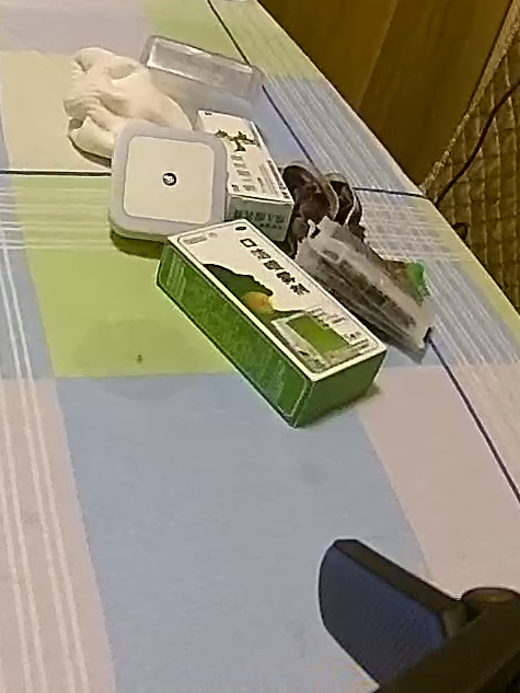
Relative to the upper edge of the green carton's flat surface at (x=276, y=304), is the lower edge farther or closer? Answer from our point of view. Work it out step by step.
Normal (right, down, forward): [0.28, -0.72, -0.64]
Result: Closer.
